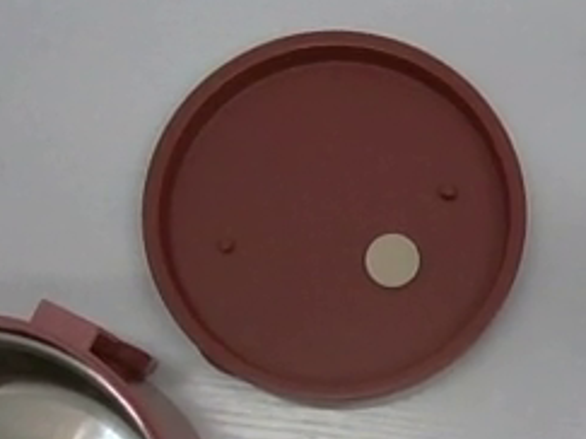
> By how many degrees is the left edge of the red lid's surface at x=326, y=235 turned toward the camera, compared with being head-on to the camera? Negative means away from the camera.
-7
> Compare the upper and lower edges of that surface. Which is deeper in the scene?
Upper.
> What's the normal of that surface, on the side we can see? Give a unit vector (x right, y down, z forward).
(-0.16, -0.31, -0.94)
